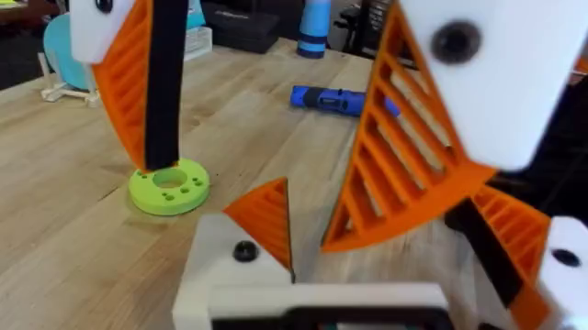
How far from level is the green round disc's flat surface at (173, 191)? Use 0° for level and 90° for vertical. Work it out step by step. Normal (right, down, forward): x=0.13, y=-0.78, z=-0.61
Up: x=0.13, y=-0.80, z=-0.59
Result: 2°
